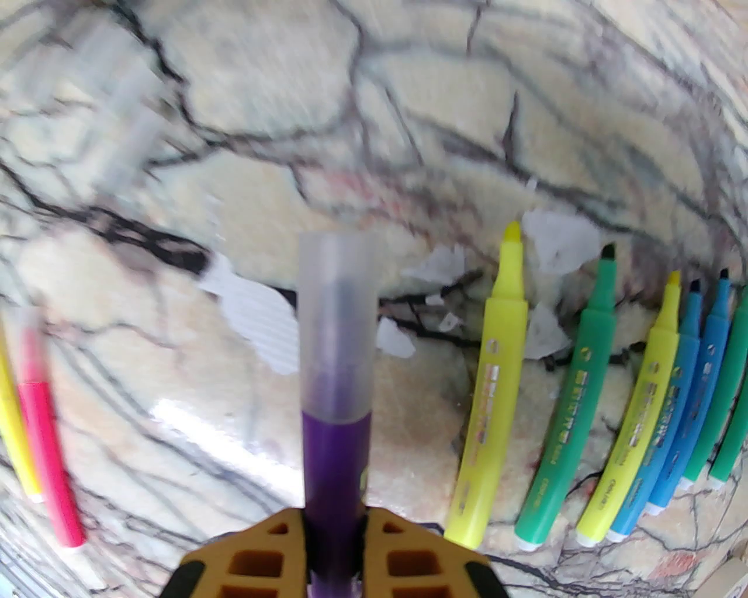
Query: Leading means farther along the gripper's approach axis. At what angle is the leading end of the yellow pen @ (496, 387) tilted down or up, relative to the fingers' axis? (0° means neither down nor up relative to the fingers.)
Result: Up by 63 degrees
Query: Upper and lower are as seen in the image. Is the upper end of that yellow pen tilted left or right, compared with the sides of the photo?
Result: Right
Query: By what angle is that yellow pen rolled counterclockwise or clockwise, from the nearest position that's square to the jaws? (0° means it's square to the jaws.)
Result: Clockwise by 8 degrees
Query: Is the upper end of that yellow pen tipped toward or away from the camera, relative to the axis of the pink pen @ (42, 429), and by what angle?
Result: Away from the camera by 2 degrees
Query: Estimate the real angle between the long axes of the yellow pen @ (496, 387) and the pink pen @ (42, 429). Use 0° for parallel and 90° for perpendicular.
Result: 10 degrees
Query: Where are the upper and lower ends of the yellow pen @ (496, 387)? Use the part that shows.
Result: (512, 221) and (457, 546)
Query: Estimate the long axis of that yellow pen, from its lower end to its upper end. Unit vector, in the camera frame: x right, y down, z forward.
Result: x=0.11, y=-0.99, z=0.01
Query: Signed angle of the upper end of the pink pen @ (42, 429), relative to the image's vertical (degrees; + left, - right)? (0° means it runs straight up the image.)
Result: 11
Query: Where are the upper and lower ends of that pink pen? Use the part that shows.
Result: (30, 306) and (75, 546)
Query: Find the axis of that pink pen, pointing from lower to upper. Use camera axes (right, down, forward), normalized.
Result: x=-0.06, y=-1.00, z=0.04
